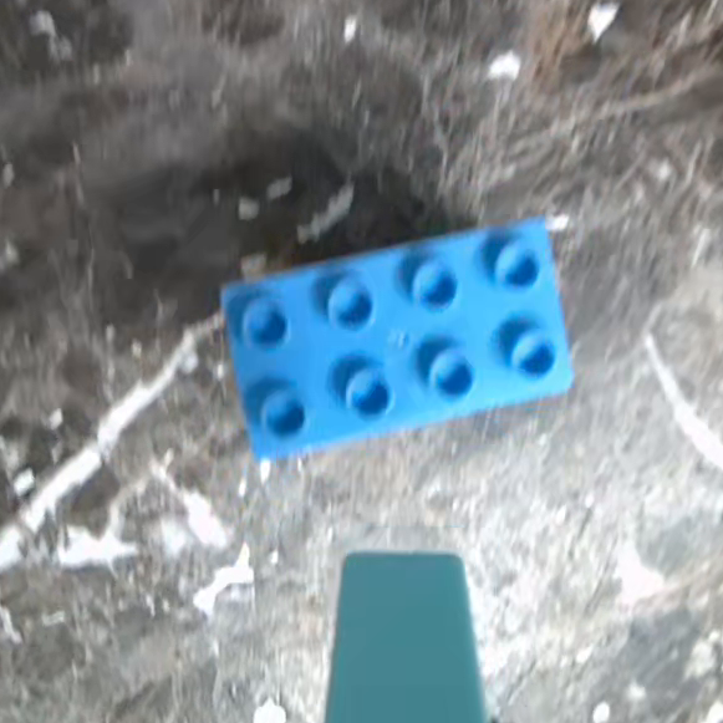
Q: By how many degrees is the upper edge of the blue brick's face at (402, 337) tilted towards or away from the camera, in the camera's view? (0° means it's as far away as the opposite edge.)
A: Towards by 3 degrees.
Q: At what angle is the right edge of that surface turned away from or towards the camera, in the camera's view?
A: Away by 7 degrees.
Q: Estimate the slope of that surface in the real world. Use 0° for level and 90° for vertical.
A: 2 degrees.
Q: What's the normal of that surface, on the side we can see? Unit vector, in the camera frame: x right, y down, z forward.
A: x=0.07, y=0.08, z=-0.99
